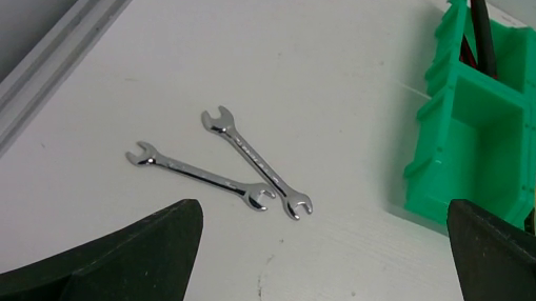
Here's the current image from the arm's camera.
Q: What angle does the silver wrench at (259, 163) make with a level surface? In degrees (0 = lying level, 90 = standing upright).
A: 0 degrees
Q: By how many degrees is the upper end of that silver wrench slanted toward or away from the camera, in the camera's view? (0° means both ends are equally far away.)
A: Away from the camera by 11 degrees
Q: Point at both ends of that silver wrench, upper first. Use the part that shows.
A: (207, 108) and (308, 215)
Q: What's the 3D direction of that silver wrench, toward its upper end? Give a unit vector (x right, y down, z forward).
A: x=-0.67, y=-0.72, z=0.19
